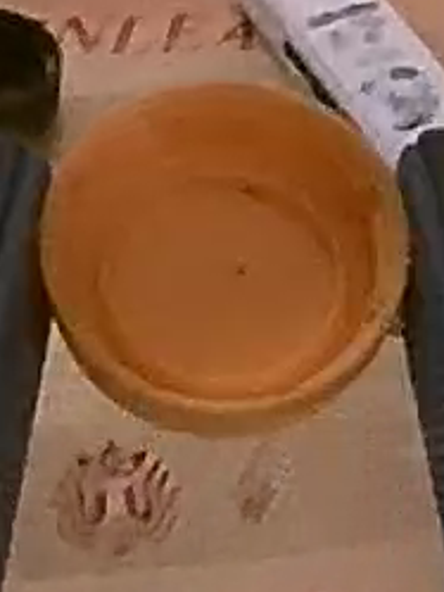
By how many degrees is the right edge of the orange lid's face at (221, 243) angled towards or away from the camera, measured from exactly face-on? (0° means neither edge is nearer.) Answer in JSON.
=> {"direction": "away", "degrees": 6}
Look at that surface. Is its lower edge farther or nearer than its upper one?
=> Nearer.
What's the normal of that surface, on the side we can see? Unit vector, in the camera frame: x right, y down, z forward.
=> (0.10, -0.17, -0.98)
